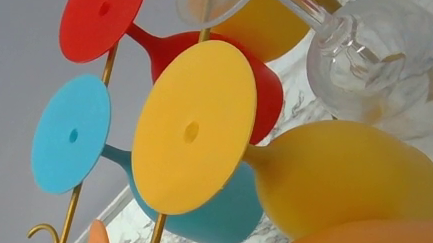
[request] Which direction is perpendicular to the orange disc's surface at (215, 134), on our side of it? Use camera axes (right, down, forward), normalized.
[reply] (-0.61, -0.32, -0.72)
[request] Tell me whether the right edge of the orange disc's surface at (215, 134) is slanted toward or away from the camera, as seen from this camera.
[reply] Toward.
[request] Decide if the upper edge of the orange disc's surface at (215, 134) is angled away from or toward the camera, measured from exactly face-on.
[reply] Away.
